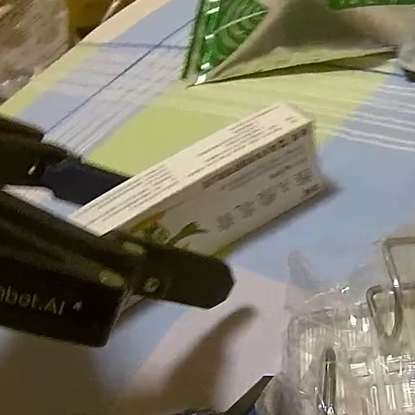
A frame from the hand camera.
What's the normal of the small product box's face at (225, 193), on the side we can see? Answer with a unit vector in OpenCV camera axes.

x=0.40, y=0.45, z=-0.80

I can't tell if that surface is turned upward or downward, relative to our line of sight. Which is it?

Downward.

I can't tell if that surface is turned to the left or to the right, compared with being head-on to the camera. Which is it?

To the right.

